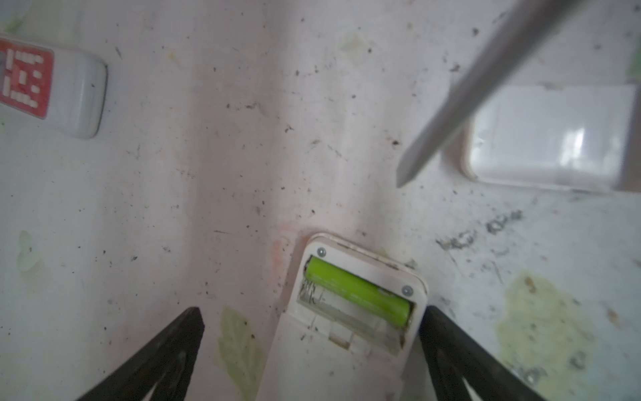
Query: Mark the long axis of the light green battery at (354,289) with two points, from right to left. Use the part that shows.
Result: (408,317) and (307,265)
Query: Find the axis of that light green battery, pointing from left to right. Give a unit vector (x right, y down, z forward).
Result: (0.91, 0.35, -0.22)
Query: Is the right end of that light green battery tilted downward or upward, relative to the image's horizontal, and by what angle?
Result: 27 deg down
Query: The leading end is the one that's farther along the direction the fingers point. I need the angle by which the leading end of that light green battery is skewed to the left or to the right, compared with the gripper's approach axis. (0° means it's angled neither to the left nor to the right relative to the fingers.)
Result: 66 deg left
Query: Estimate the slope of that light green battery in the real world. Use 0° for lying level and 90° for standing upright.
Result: 2 deg
